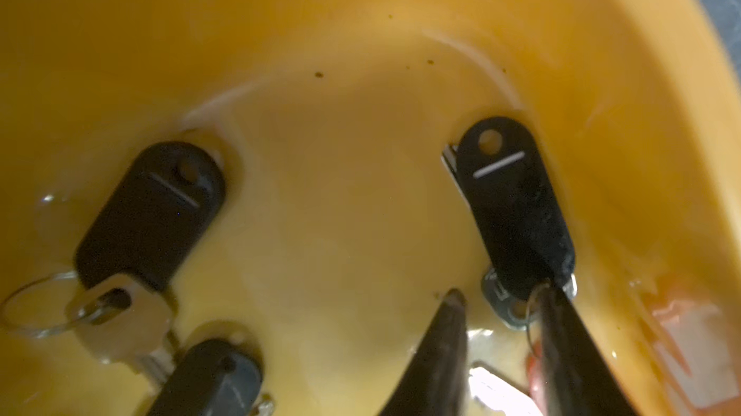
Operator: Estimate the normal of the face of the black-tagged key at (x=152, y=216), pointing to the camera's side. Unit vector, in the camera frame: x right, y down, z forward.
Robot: (-0.28, 0.37, -0.89)
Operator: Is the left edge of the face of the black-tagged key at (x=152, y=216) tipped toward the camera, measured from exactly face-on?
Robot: no
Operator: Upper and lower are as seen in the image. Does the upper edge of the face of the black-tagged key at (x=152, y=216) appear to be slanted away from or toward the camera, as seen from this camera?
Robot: toward the camera
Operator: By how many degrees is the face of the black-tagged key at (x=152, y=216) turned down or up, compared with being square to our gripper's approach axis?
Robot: up by 20 deg
